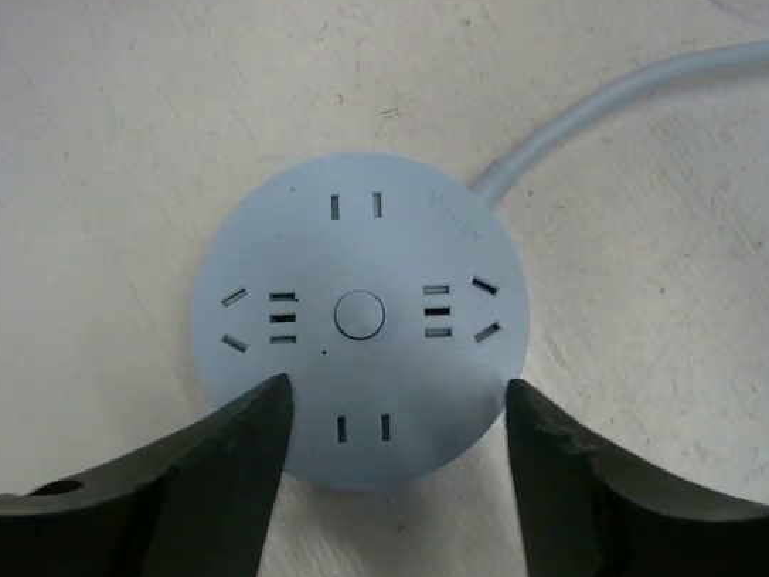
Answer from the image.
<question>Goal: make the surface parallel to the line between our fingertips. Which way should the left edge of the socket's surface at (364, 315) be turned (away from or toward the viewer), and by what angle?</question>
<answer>0 degrees</answer>
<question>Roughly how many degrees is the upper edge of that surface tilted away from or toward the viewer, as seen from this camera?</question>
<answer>8 degrees away</answer>
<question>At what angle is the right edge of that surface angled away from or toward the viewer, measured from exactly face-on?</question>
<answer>5 degrees toward</answer>
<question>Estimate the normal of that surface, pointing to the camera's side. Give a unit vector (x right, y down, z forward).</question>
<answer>x=-0.06, y=-0.18, z=-0.98</answer>
